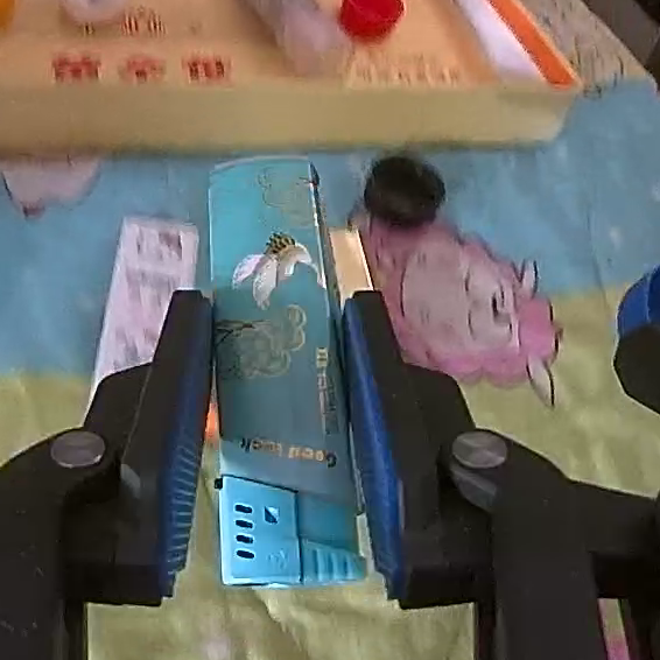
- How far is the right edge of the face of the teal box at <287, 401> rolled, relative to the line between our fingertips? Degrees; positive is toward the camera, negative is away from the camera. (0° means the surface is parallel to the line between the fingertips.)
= -1
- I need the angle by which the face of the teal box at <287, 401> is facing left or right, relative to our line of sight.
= right by 3 degrees
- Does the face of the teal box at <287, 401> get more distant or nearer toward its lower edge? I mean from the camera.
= nearer
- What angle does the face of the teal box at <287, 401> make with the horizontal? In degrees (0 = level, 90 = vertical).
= 14 degrees
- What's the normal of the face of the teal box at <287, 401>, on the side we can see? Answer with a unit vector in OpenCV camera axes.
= (0.10, -0.36, -0.93)
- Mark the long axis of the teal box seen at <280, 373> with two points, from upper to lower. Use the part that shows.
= <262, 158> and <298, 586>
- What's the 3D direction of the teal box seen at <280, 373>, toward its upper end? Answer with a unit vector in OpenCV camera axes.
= (-0.11, -0.93, 0.35)
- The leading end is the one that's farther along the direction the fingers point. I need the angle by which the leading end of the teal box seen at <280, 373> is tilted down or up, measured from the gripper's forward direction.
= up by 38 degrees
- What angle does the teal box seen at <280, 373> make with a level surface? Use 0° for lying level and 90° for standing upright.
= 10 degrees
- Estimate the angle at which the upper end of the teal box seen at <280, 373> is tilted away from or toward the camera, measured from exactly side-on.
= away from the camera by 19 degrees
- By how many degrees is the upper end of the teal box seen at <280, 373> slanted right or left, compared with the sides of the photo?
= left by 5 degrees
